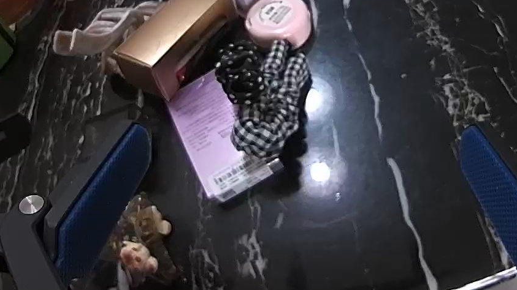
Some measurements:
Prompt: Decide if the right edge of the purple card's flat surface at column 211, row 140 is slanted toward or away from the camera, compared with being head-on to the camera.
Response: Toward.

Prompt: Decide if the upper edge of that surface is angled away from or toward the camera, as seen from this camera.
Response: Away.

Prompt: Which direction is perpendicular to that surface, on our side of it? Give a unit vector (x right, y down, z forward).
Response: [-0.27, -0.42, -0.86]

